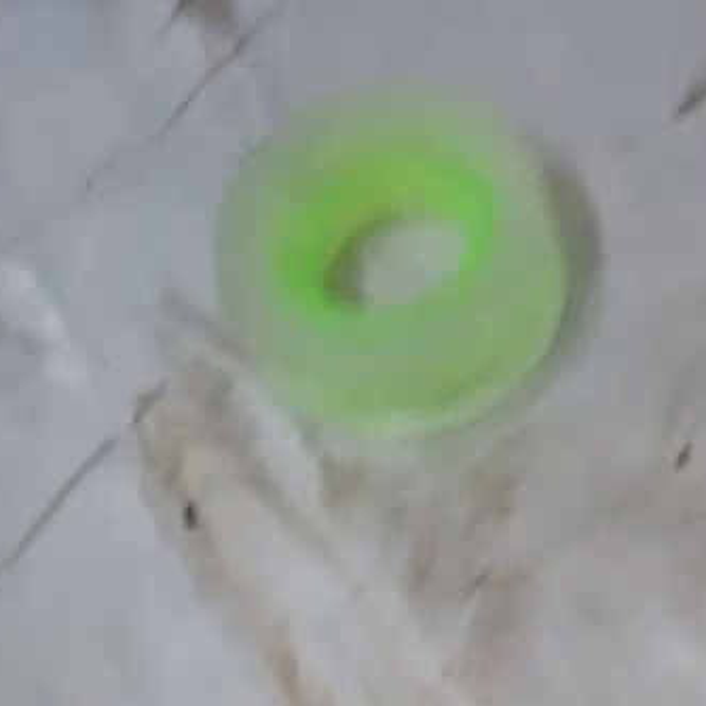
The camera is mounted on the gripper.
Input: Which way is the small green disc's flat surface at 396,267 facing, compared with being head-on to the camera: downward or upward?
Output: up
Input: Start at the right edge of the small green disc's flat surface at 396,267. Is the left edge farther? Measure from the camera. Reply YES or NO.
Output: YES
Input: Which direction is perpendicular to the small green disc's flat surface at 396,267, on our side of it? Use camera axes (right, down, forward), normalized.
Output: x=-0.32, y=-0.64, z=-0.70
